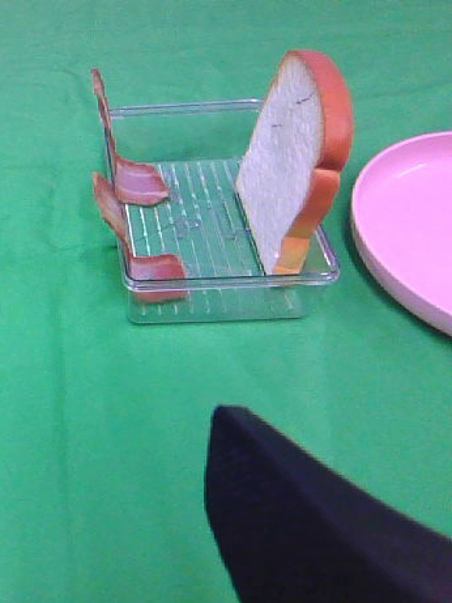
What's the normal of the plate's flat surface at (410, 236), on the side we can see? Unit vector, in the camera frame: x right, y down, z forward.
(0.21, -0.60, -0.77)

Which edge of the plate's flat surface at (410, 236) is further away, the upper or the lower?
the upper edge

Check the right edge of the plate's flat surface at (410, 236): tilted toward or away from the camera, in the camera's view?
away from the camera

